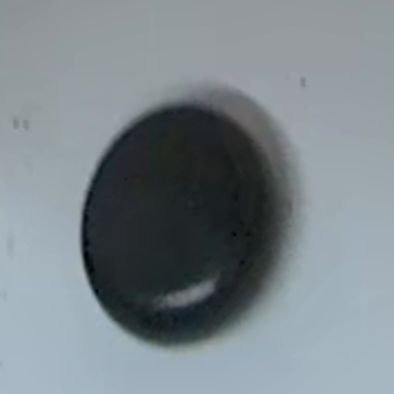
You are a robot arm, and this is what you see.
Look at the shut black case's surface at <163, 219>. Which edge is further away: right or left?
The left edge.
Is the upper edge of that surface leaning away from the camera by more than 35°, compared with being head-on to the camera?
No.
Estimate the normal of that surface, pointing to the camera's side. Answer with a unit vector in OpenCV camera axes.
[-0.40, -0.25, -0.88]
